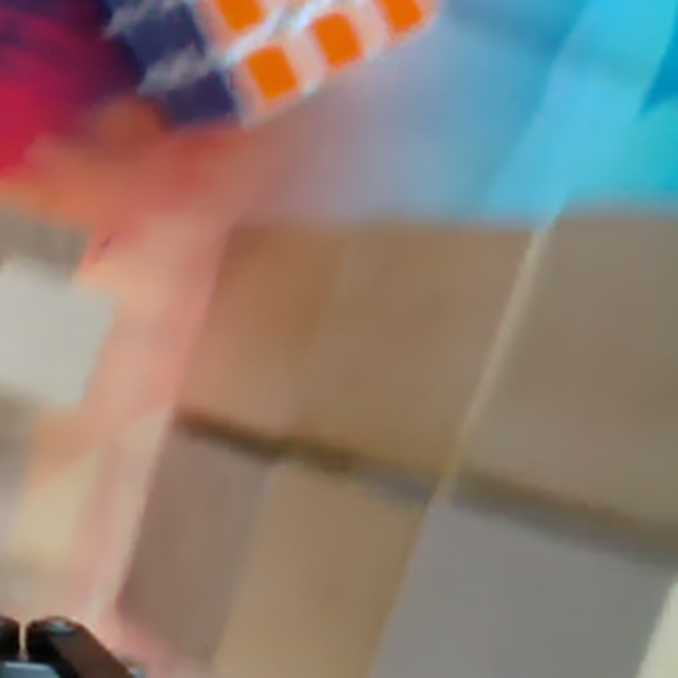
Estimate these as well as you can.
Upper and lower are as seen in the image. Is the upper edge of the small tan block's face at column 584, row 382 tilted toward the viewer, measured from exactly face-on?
Nope
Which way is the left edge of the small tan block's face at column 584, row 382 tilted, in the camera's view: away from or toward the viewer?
Away
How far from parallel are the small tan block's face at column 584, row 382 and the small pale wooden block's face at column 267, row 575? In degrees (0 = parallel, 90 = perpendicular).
3 deg
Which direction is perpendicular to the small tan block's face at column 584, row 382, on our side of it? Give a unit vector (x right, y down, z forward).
x=-0.78, y=-0.33, z=-0.53
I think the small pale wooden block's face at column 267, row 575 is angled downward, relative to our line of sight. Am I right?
Nope
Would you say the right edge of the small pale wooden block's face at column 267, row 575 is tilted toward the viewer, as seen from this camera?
Yep
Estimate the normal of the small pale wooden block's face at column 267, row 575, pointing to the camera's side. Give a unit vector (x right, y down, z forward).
x=-0.81, y=-0.28, z=-0.52
